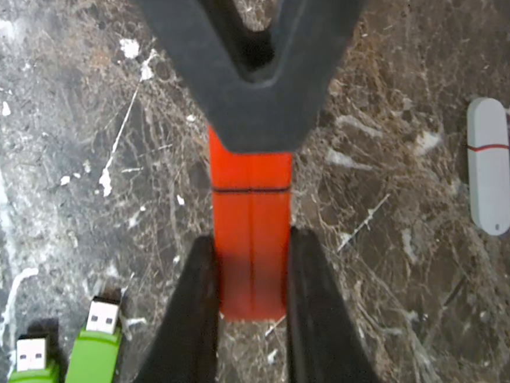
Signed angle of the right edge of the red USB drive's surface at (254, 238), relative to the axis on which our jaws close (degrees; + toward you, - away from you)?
0

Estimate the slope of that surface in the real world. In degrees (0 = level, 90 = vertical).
24 degrees

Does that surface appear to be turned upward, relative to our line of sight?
no

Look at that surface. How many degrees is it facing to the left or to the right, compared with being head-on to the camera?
0 degrees

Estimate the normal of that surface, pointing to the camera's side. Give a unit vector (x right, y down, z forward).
(0.00, 0.65, -0.76)

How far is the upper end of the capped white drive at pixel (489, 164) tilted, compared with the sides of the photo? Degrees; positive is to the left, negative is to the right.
3

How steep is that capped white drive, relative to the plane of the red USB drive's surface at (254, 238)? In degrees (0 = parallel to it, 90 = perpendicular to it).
23 degrees

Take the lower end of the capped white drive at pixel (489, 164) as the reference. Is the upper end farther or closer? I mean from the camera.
closer

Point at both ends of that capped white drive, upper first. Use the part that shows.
(486, 97) and (493, 235)

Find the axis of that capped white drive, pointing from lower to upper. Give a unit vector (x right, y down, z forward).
(-0.02, -0.95, -0.30)

